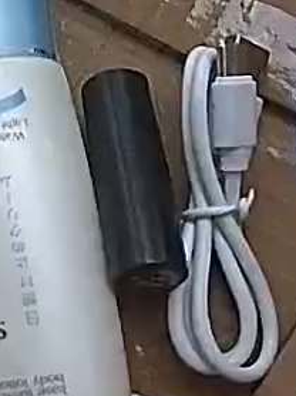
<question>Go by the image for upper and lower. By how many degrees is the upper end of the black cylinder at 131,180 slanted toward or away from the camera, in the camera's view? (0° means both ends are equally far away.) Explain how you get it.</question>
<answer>Ends: upper 110,69; lower 152,291
Axis, lower to upper (right, down, forward): [-0.17, -0.88, 0.44]
Result: 28 degrees away from the camera</answer>
